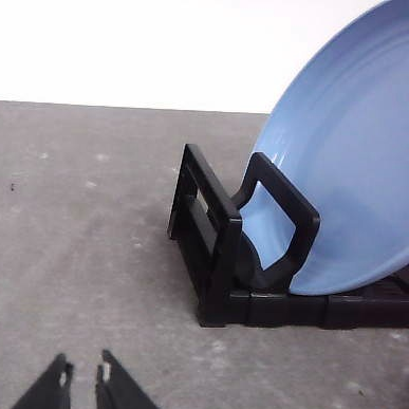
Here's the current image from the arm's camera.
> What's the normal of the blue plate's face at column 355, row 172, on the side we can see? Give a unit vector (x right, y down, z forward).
[-0.83, -0.35, -0.42]
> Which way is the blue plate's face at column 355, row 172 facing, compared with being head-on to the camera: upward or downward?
Upward
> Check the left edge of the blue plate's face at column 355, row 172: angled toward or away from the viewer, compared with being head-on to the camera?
Away from the viewer
